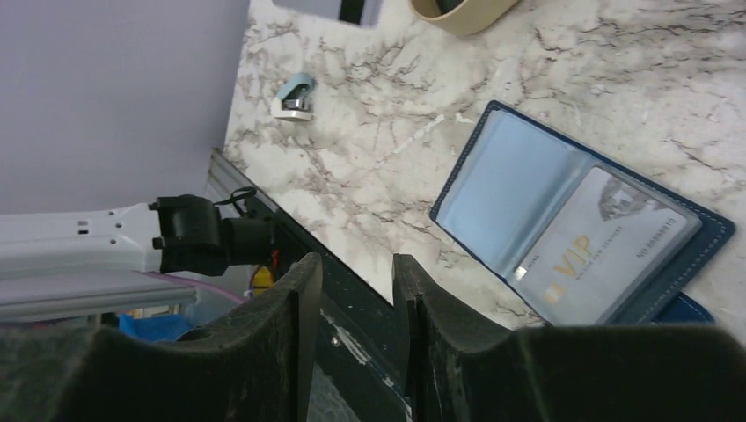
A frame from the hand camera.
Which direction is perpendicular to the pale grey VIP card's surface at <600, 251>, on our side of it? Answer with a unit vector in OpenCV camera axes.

(-0.77, -0.08, -0.63)

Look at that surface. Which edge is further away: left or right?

Left.

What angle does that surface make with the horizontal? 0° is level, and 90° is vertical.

4°.

